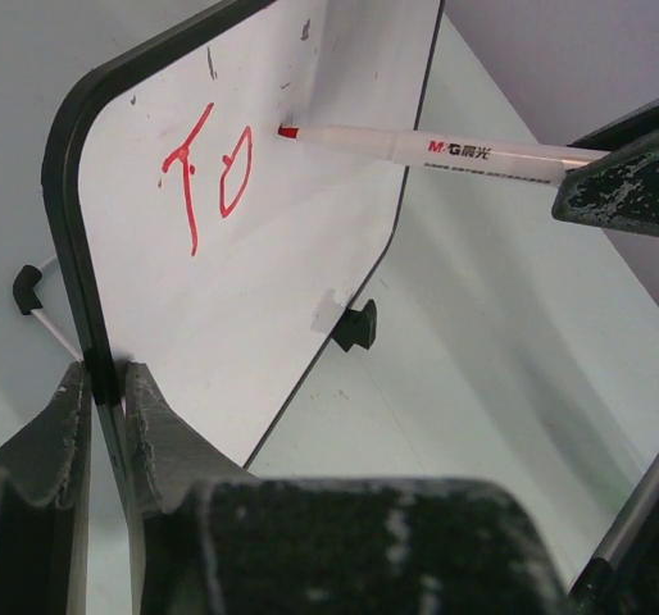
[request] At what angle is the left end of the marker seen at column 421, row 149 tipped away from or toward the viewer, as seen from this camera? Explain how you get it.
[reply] Ends: left column 279, row 128; right column 598, row 174
Axis, right to left (right, down, forward): [-0.95, -0.29, 0.14]
Result: away from the viewer by 4 degrees
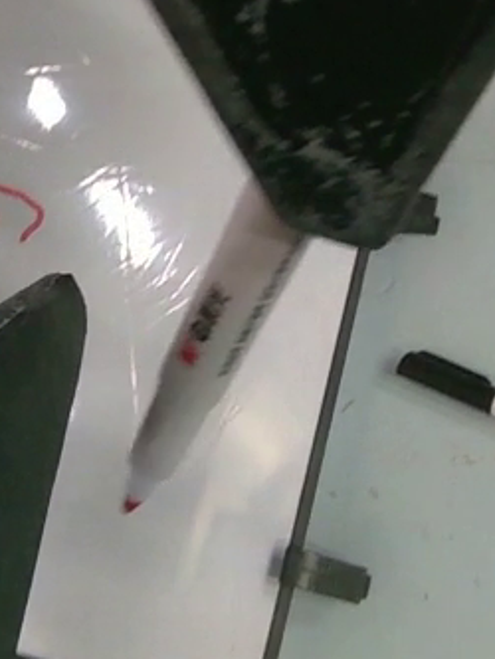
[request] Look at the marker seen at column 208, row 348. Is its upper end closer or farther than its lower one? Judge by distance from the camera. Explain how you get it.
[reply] Ends: upper column 283, row 197; lower column 127, row 512
Axis, lower to upper (right, down, forward): [0.32, -0.60, -0.74]
Result: closer
